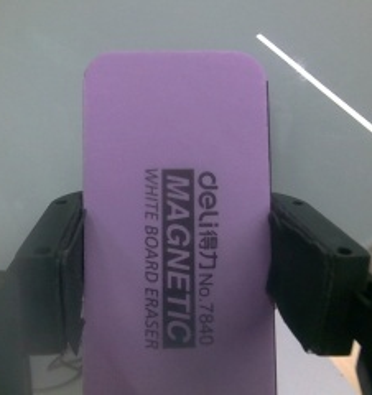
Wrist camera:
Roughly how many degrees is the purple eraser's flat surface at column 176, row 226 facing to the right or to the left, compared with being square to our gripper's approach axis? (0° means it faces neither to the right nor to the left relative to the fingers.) To the left by 2°
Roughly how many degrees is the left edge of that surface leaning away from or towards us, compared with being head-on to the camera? Towards us by 4°
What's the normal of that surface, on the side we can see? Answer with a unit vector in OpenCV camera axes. x=0.09, y=-0.07, z=-0.99
